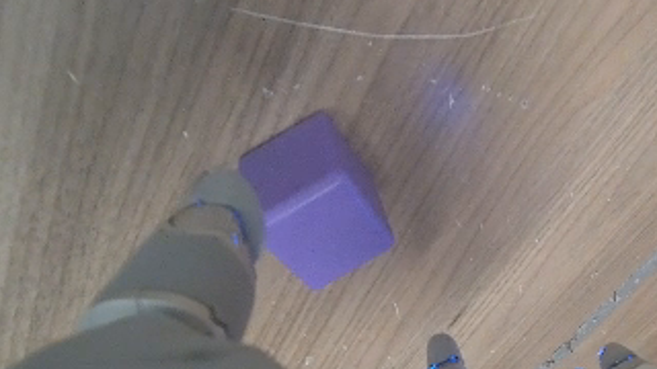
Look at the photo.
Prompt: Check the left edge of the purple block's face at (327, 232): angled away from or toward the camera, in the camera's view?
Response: toward the camera

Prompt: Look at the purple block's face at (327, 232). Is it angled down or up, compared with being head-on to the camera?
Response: down

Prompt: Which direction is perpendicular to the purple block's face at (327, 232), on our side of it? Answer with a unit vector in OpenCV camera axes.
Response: x=0.13, y=0.55, z=-0.83

